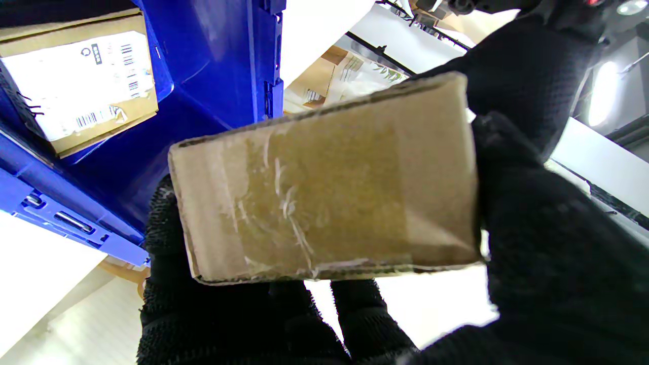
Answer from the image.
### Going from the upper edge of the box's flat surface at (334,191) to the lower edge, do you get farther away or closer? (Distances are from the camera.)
Farther away

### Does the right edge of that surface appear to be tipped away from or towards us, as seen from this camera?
Towards us

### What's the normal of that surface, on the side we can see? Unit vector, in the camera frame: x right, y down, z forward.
x=-0.27, y=0.13, z=-0.95

